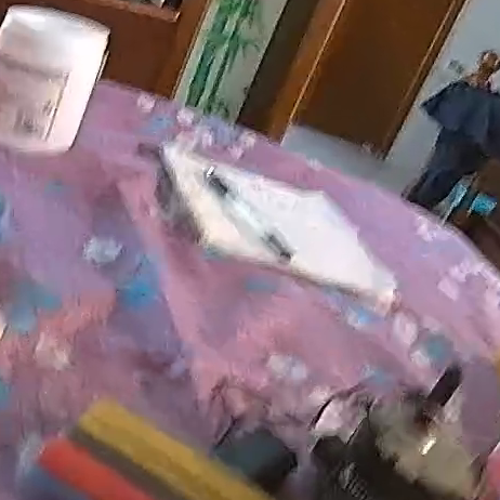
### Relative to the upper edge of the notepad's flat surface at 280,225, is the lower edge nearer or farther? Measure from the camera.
nearer

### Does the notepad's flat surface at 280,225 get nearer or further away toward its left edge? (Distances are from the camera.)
nearer

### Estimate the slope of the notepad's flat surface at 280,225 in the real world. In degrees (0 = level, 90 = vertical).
1 degree

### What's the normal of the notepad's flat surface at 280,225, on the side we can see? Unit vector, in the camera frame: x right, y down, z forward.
[0.40, -0.83, -0.37]

